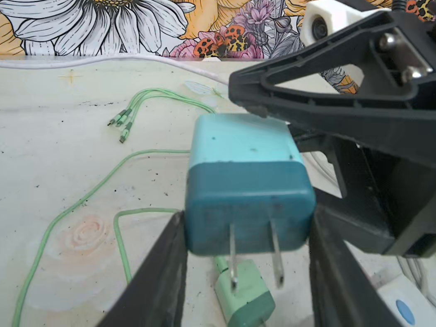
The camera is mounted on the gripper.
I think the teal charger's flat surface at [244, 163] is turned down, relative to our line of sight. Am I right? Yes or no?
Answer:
No.
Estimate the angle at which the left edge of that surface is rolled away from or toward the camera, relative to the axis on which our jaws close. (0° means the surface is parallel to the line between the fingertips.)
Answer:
4° toward.
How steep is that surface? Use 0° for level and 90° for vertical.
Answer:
13°.
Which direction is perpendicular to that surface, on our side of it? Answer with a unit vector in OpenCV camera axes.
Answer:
(0.01, -0.71, -0.70)
